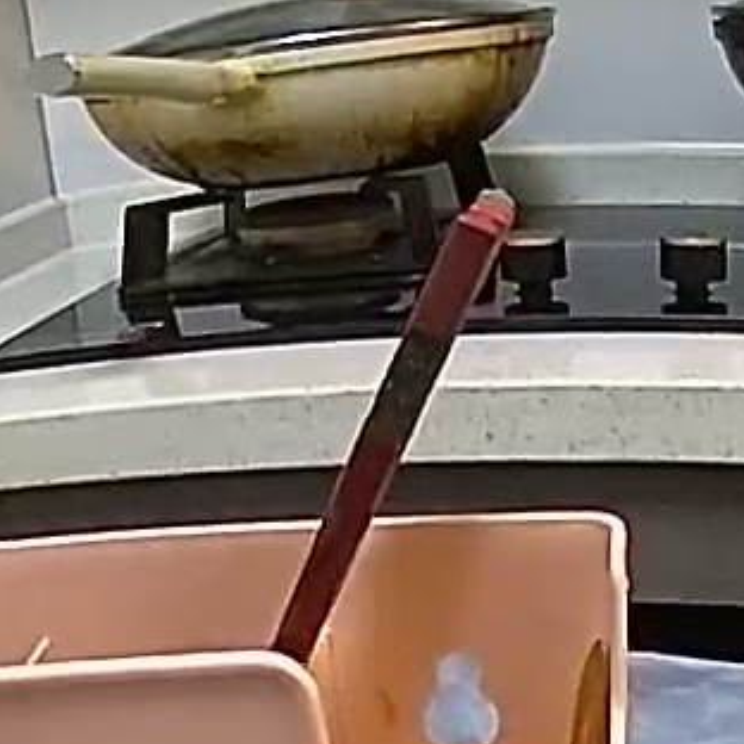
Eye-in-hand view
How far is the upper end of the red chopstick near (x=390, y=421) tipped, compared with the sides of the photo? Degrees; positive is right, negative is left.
24
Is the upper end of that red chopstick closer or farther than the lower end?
Closer.
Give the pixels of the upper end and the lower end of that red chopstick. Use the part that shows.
(x=498, y=189) and (x=288, y=657)
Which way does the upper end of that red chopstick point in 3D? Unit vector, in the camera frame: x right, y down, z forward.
x=0.37, y=-0.89, z=-0.27
